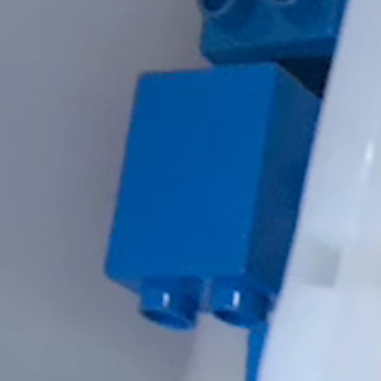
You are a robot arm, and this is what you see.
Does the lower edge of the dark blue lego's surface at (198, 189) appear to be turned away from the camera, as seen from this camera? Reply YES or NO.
NO
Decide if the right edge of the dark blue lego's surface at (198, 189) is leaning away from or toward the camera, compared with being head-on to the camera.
Toward.
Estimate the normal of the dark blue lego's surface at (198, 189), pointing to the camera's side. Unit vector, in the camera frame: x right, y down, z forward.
[-0.66, -0.42, -0.62]
